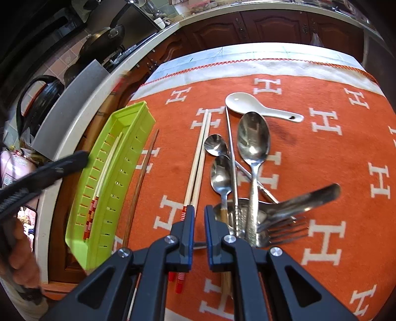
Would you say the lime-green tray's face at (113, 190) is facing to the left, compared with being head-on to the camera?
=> nope
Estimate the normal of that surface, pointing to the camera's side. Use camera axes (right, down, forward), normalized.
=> [0.93, 0.09, -0.35]
